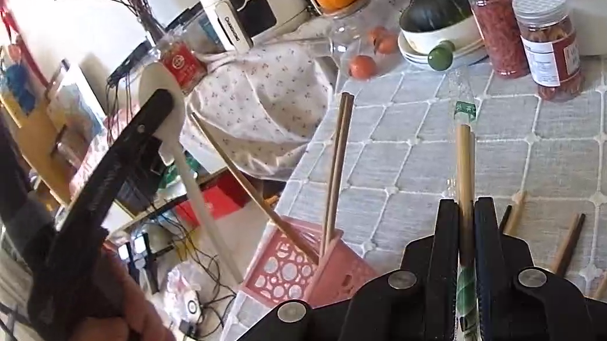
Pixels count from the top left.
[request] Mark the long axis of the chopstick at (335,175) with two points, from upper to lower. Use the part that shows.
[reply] (349,92) and (326,259)
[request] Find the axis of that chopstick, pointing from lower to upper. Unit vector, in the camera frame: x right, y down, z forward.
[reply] x=0.10, y=-0.86, z=-0.50
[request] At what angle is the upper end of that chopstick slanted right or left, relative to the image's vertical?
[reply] 8 degrees right
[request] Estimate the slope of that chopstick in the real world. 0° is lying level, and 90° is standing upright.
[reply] 46 degrees
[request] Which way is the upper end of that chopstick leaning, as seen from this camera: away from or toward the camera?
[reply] toward
